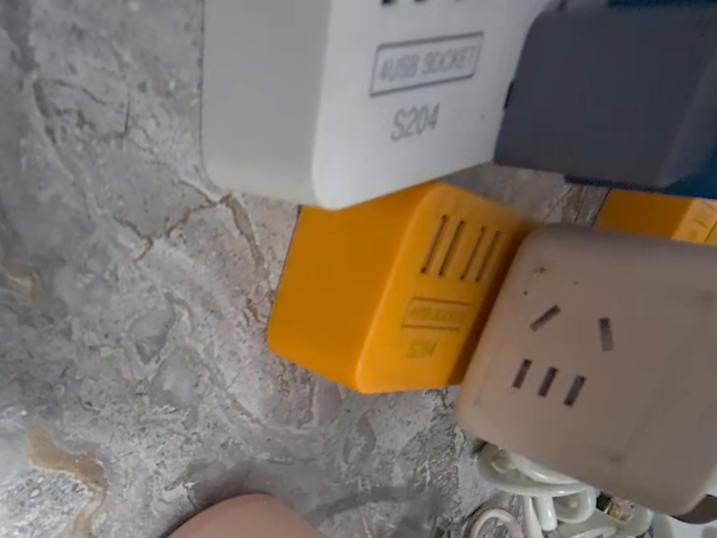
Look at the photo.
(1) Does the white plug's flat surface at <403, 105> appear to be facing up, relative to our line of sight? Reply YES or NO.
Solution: NO
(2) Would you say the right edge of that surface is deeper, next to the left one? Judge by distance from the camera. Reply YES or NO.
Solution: YES
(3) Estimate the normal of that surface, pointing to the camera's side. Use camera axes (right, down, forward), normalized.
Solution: x=0.79, y=0.28, z=-0.55
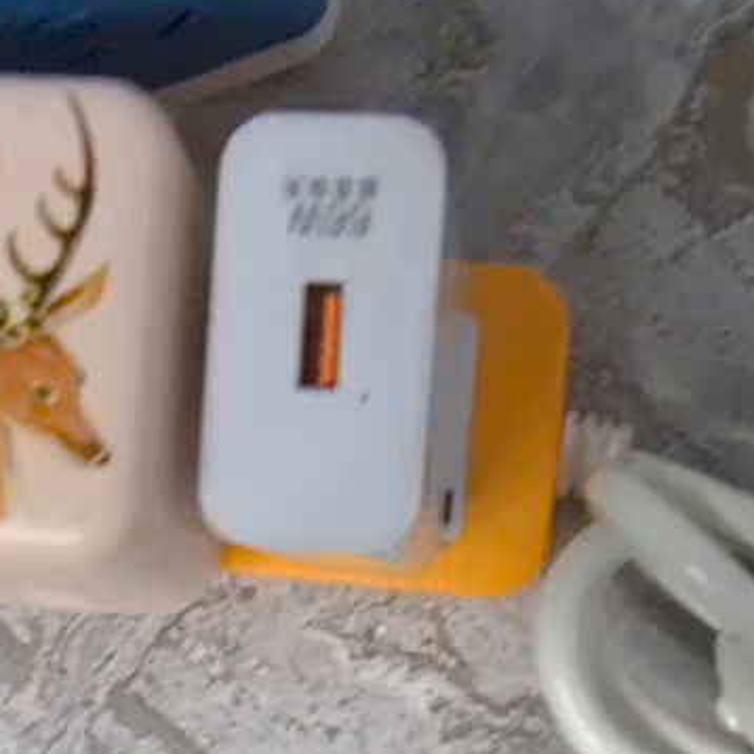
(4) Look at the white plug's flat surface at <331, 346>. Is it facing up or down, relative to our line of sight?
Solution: Up
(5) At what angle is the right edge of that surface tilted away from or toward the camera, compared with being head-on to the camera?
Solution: Toward the camera by 7 degrees
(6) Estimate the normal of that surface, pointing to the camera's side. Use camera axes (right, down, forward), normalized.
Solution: x=-0.09, y=-0.13, z=-0.99
